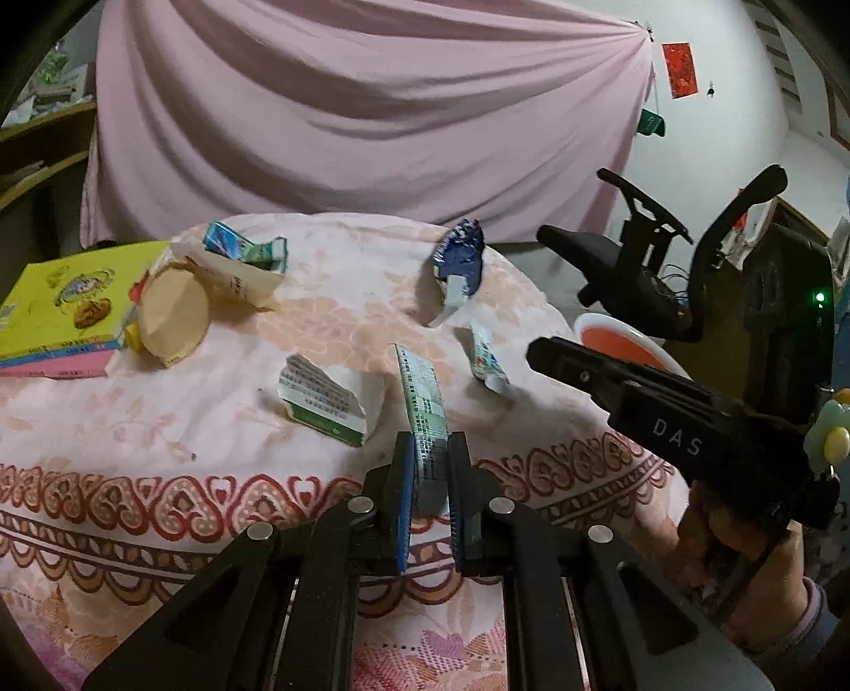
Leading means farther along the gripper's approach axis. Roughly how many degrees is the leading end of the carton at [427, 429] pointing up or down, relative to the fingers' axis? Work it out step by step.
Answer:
Ends: upper [415, 343]; lower [439, 514]
Axis, lower to upper (right, down, forward): x=-0.12, y=-0.77, z=0.62
Fingers: x=-0.01, y=-0.23, z=0.97
Result: Up by 38 degrees.
